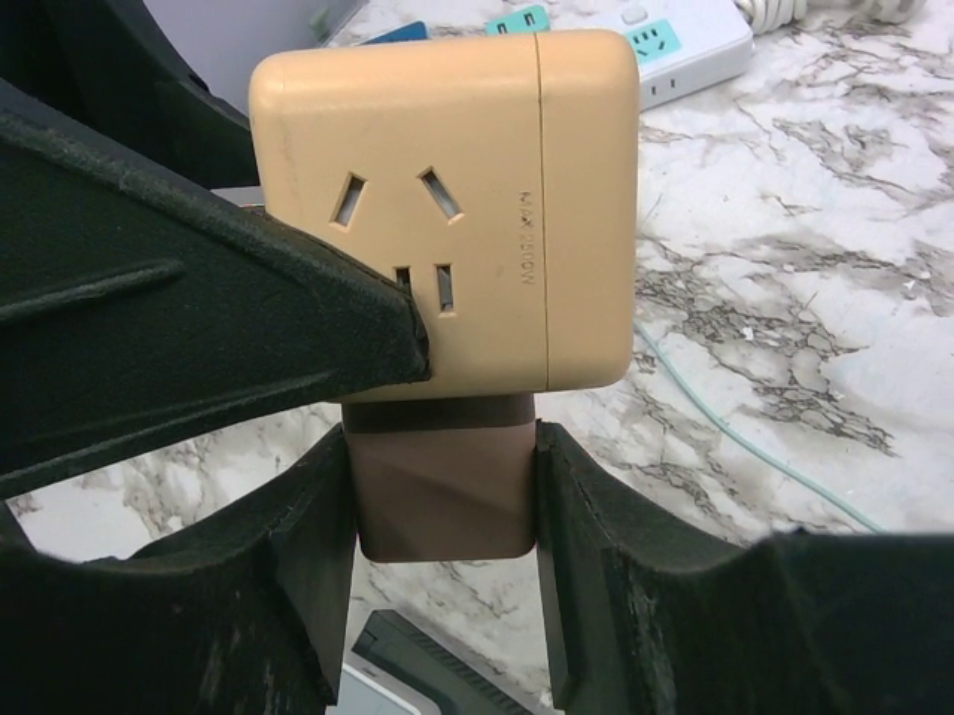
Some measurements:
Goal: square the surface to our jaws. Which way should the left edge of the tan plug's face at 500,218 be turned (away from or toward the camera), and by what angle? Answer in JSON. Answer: {"turn": "none", "degrees": 0}
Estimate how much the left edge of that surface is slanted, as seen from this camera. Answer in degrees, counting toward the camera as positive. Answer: 2
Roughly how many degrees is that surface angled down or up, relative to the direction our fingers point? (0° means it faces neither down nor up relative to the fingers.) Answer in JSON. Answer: {"direction": "up", "degrees": 33}
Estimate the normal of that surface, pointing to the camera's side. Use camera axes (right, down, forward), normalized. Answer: [-0.01, 0.29, -0.96]
